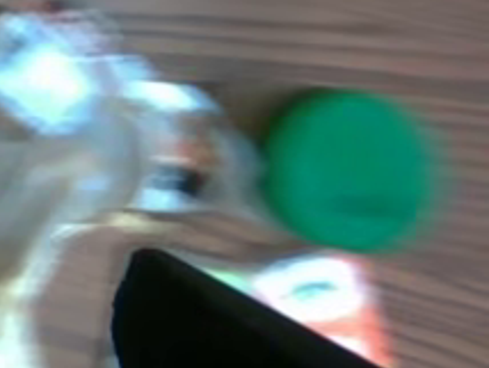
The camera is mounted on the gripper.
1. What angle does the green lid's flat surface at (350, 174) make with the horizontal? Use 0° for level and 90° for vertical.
2°
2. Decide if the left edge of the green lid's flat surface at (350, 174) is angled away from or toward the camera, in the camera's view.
toward
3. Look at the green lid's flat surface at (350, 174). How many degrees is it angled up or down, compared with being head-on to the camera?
down by 11°
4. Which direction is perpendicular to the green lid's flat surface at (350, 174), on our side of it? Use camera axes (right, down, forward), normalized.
(0.55, 0.17, -0.82)
